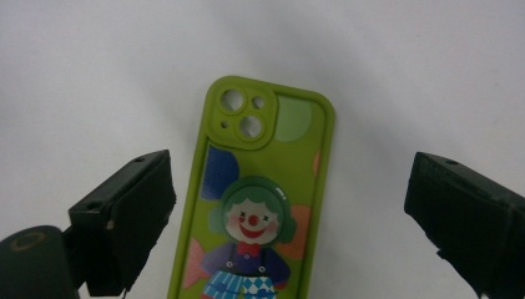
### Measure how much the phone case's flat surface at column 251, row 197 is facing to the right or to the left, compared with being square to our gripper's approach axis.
4° to the right

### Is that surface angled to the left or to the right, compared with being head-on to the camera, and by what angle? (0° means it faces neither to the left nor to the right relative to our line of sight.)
2° to the right

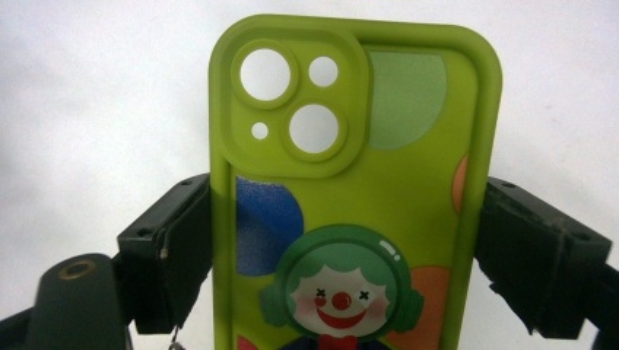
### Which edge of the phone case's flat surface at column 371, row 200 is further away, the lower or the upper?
the lower edge

